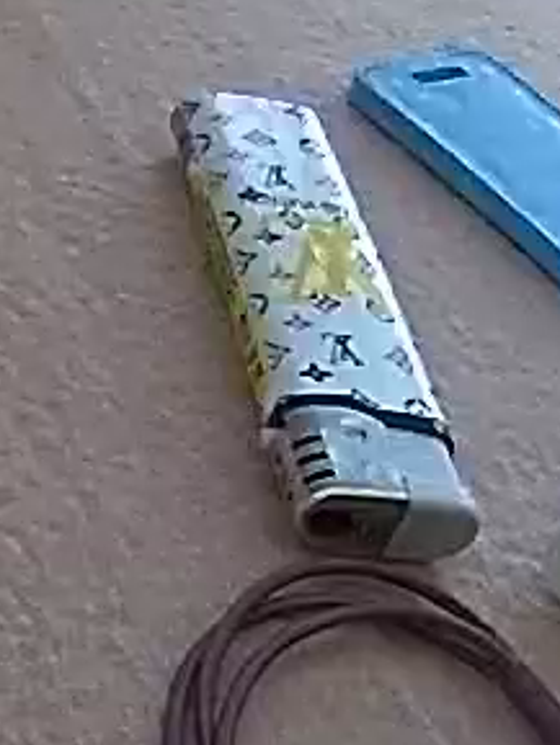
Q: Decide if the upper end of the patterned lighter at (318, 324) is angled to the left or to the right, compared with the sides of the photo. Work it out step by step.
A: Ends: upper (228, 83); lower (398, 570)
Result: left
